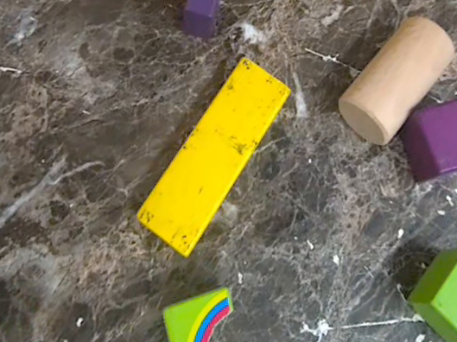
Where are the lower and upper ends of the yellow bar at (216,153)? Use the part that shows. (163,241) and (266,71)
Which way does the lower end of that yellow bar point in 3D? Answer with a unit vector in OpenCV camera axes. [-0.54, 0.83, -0.17]
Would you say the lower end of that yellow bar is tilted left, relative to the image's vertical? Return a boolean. true
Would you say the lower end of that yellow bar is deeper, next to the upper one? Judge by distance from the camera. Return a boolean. false
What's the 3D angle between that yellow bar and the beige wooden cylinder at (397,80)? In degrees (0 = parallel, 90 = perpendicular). 10 degrees
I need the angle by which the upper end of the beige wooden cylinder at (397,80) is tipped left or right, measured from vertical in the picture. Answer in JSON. {"direction": "right", "degrees": 38}
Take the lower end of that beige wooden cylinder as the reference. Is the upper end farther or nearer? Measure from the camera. farther
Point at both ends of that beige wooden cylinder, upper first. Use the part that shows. (439,27) and (356,132)
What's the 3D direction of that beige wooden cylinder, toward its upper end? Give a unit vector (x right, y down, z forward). [0.68, -0.72, 0.14]
